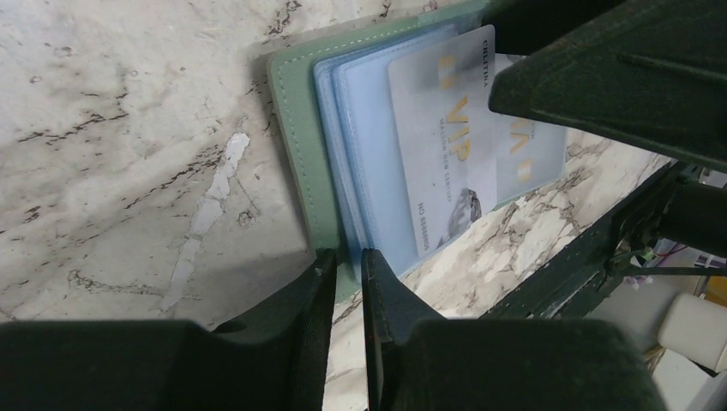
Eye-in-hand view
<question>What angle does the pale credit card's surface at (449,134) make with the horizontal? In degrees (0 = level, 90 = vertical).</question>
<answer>2 deg</answer>
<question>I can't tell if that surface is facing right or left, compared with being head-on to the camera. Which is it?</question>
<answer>Right</answer>
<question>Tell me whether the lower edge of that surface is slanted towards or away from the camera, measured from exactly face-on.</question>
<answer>Away from the camera</answer>
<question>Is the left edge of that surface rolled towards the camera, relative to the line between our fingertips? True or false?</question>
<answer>True</answer>
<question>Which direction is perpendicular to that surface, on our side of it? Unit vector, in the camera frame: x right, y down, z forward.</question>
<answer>x=0.54, y=0.34, z=-0.77</answer>
